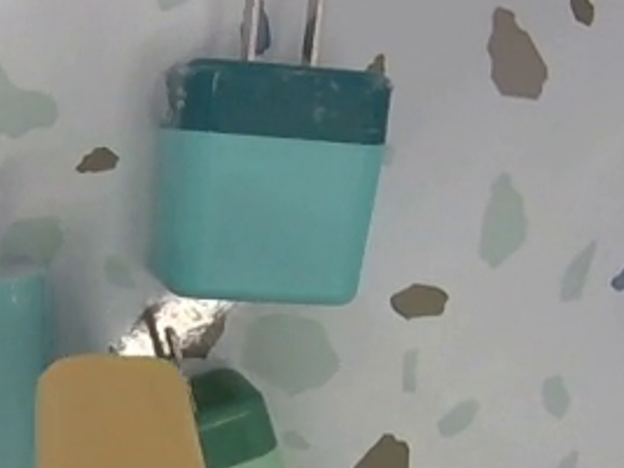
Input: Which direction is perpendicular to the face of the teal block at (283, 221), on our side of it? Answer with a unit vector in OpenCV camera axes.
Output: (0.30, 0.14, -0.94)
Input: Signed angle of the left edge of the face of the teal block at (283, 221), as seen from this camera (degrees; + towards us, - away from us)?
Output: 16
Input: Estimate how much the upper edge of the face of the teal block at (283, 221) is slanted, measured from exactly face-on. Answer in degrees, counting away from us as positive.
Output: -7
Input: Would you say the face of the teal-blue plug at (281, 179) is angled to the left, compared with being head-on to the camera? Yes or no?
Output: no
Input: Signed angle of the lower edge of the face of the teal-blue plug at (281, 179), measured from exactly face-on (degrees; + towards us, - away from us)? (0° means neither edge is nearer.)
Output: -4
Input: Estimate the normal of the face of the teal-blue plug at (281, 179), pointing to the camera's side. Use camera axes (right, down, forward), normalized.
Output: (0.31, 0.13, -0.94)
